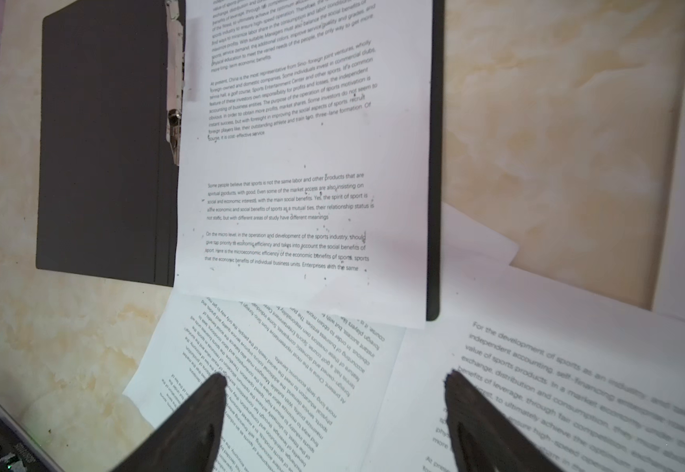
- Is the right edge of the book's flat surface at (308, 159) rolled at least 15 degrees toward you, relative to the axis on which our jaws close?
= yes
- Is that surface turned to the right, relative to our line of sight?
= no
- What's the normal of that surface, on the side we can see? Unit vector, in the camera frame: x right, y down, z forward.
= (-0.35, -0.03, -0.94)
